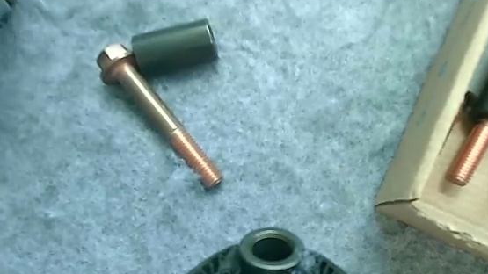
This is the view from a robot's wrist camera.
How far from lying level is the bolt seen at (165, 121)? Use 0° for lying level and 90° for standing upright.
5°
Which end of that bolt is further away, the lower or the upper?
The upper end
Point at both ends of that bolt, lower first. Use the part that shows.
(218, 184) and (103, 49)
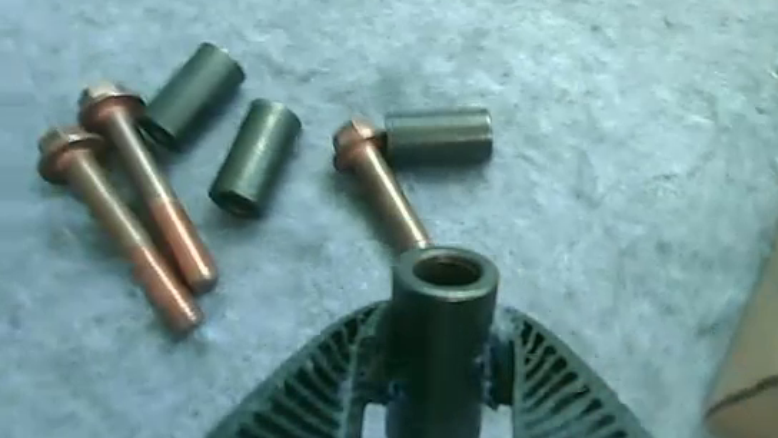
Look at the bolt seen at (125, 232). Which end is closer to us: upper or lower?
The lower end
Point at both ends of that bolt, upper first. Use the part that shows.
(51, 129) and (195, 328)
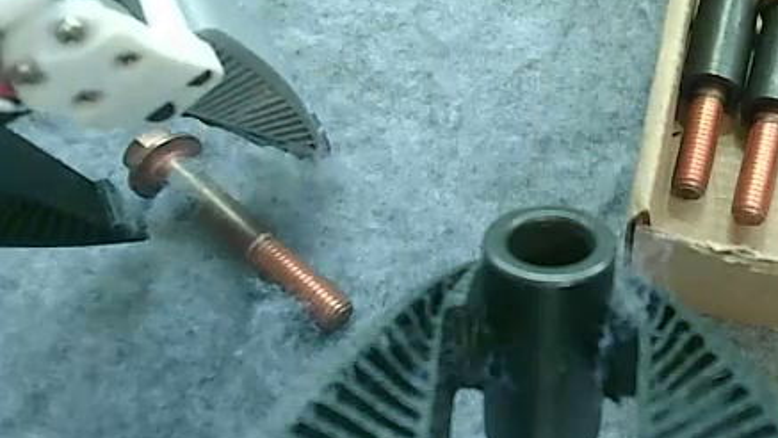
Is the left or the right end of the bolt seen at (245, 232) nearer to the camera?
The right end
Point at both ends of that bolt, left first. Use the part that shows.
(136, 138) and (347, 320)
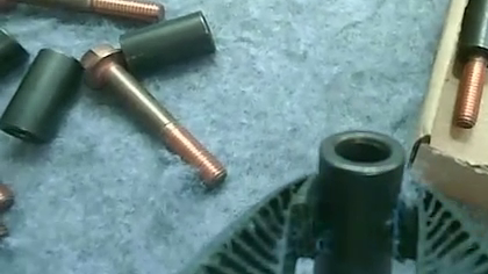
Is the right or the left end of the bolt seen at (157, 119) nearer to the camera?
The right end
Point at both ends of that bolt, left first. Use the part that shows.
(86, 52) and (222, 181)
